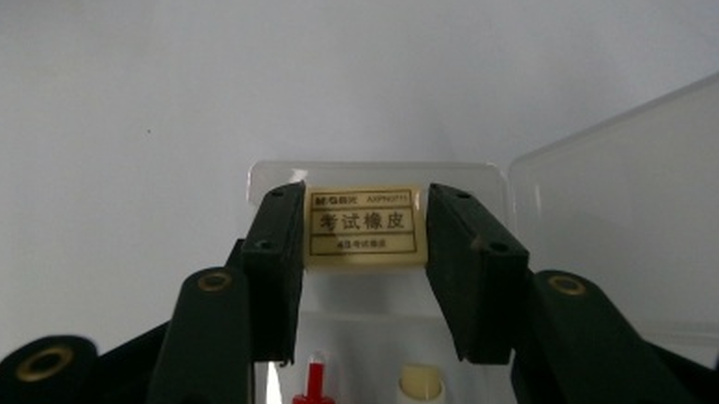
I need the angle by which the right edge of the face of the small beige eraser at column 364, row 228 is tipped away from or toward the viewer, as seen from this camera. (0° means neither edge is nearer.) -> 0 degrees
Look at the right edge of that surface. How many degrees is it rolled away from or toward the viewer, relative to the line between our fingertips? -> toward by 5 degrees
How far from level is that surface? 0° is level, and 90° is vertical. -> 2 degrees
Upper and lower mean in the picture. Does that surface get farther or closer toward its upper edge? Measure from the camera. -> farther
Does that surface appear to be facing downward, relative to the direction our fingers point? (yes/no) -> no
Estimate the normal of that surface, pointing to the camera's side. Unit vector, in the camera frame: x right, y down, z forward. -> (-0.01, -0.31, -0.95)
